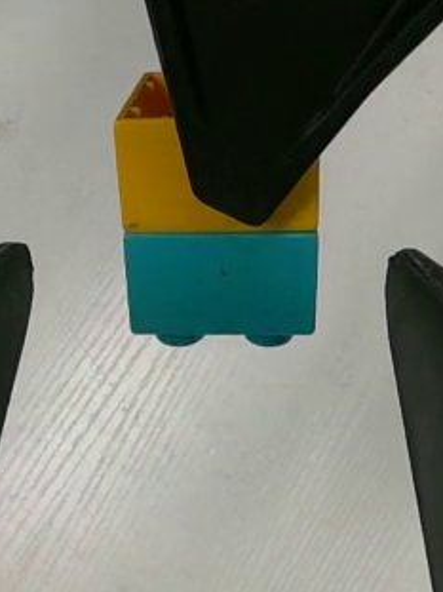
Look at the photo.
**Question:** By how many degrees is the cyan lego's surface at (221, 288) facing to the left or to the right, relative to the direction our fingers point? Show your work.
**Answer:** Normal (right, down, forward): x=-0.07, y=0.49, z=-0.87
Fingers: x=0.01, y=-0.86, z=0.51
Result: To the left by 4°.

